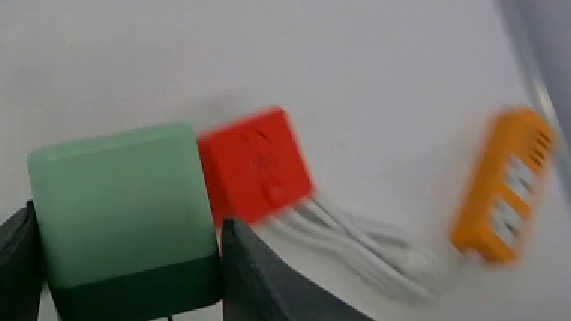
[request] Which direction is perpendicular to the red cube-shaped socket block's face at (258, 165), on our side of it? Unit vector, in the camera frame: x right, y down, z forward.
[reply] [0.57, -0.16, -0.80]
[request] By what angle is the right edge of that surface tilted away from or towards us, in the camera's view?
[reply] Away by 33 degrees.
